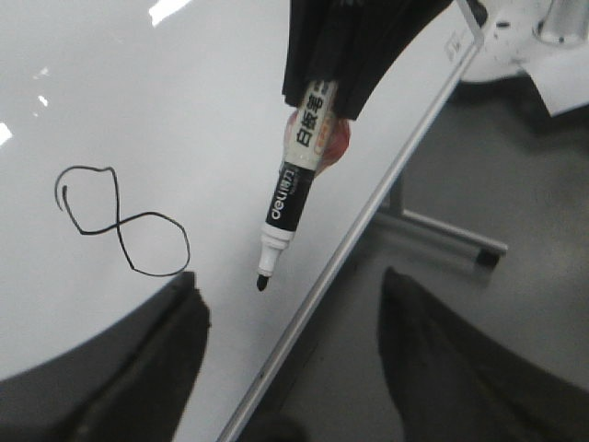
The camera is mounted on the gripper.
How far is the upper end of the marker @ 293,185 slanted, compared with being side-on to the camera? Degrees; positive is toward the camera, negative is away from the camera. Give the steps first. Ends: upper 327,79; lower 259,290
Axis, lower to upper (right, down, forward): (0.31, -0.93, -0.20)
Result: 8
